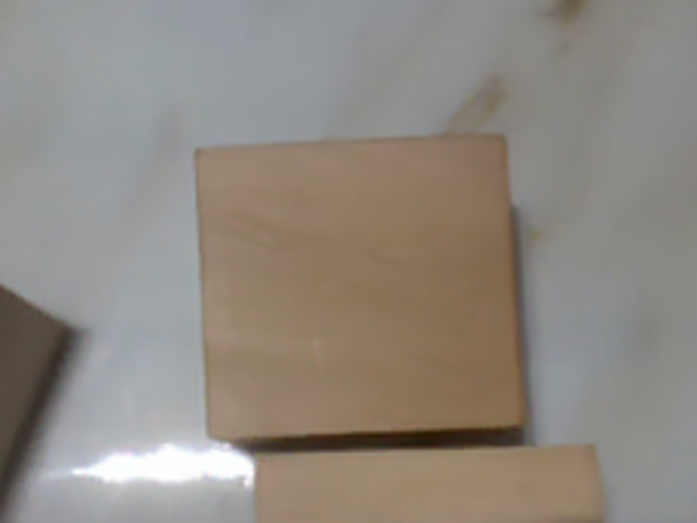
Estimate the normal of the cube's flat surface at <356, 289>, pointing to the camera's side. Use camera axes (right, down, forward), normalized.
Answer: [0.00, -0.16, -0.99]
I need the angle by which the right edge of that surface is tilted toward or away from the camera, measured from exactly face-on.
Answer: 0 degrees.
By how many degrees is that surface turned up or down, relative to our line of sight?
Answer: Up by 8 degrees.
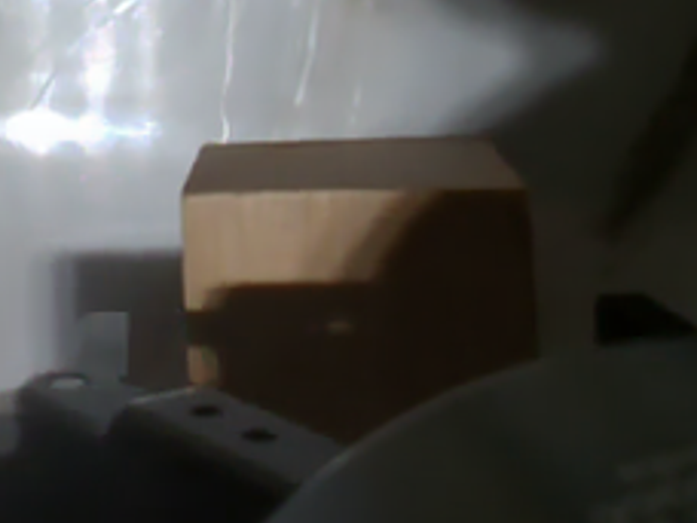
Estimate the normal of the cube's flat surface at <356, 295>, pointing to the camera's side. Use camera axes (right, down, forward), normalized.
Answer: [0.04, 0.23, -0.97]
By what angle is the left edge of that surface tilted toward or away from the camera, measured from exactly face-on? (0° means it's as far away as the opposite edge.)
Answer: Toward by 3 degrees.
